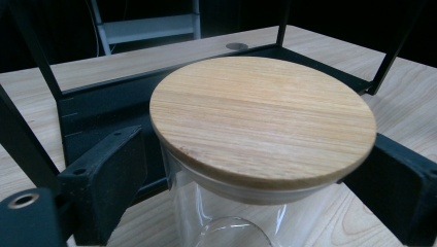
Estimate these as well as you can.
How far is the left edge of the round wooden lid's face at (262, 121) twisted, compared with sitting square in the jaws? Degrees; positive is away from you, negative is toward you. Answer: -1
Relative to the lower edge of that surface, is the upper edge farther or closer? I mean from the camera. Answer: Farther.
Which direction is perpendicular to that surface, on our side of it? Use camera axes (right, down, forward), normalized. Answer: x=0.02, y=-0.79, z=-0.62
